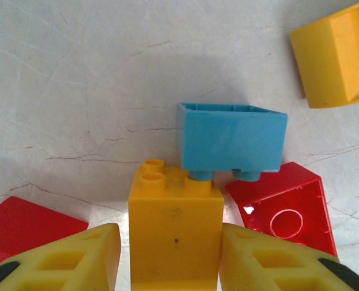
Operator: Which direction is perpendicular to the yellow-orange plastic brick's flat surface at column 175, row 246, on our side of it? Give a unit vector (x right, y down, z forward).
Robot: x=0.09, y=0.22, z=-0.97
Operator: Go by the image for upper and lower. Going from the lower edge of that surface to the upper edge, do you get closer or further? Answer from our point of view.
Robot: closer
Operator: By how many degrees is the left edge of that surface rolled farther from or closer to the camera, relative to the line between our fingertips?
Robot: 2° closer
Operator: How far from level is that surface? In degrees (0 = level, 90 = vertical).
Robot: 2°
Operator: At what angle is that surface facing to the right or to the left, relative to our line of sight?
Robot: 5° right
